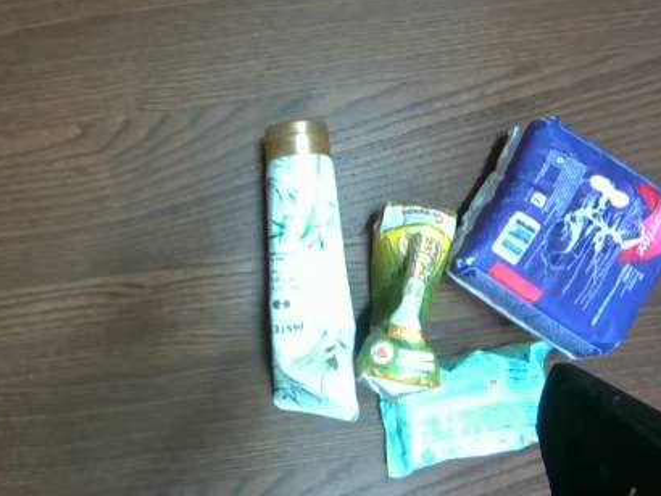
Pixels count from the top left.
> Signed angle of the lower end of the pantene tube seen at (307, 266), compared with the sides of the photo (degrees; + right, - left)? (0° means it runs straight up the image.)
5
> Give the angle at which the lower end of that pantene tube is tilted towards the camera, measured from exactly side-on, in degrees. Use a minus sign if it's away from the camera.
0
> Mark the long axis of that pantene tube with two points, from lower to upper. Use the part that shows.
(319, 421) and (295, 121)
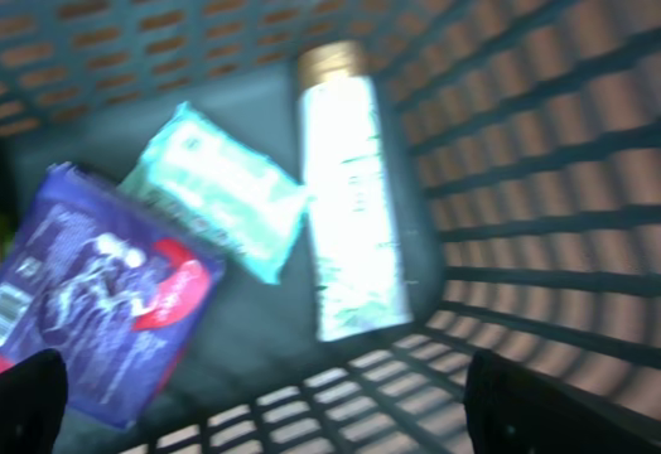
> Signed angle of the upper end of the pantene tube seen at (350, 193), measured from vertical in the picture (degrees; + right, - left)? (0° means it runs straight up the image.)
-8
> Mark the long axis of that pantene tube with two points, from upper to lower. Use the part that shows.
(329, 44) and (369, 337)
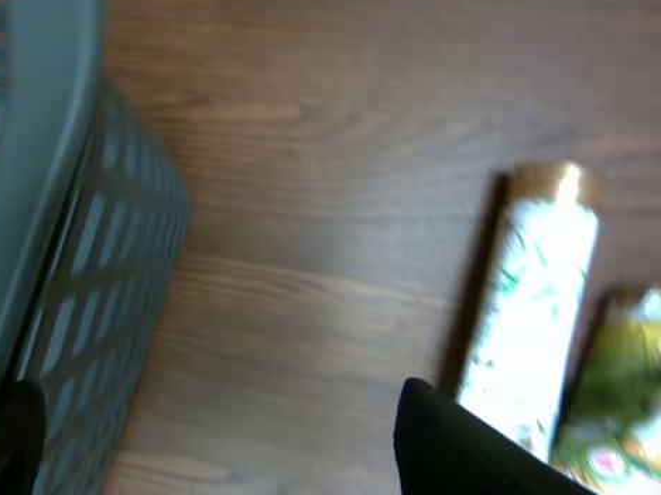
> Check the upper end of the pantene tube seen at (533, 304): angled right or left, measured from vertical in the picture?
right
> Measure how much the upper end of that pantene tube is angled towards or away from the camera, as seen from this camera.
2 degrees towards the camera
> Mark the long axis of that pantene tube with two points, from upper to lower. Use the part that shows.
(567, 162) and (499, 444)
